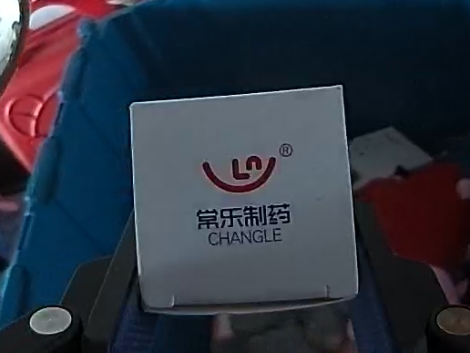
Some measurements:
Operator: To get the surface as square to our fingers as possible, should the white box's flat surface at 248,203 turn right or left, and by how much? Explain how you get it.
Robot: Normal (right, down, forward): [-0.10, -0.02, -0.99]
Fingers: [0.03, -0.44, 0.90]
Result: Turn it right by 5°.
